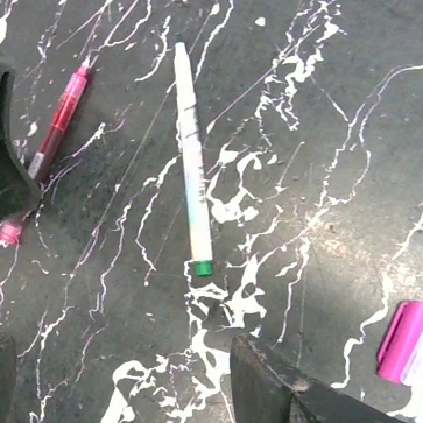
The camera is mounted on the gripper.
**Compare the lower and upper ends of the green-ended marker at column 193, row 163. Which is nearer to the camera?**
lower

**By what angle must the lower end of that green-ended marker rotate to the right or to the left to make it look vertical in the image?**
turn it left by 6 degrees

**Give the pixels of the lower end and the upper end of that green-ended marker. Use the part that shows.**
column 204, row 275 and column 180, row 41

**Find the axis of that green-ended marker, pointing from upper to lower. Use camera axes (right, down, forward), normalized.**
(0.11, 0.98, -0.19)

